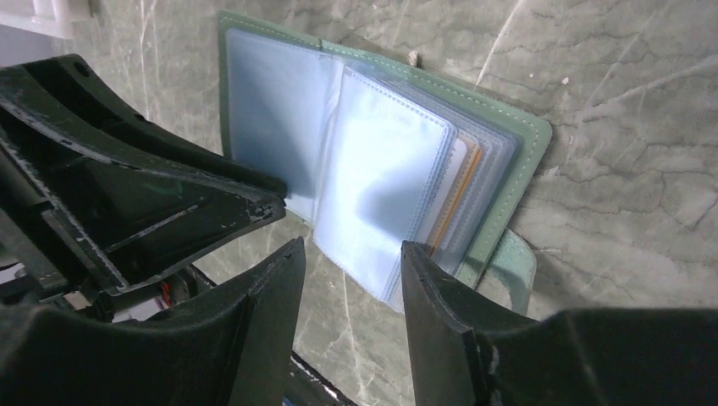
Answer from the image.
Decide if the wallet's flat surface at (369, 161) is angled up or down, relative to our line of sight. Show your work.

Normal (right, down, forward): x=-0.66, y=0.31, z=-0.68
Result: Down

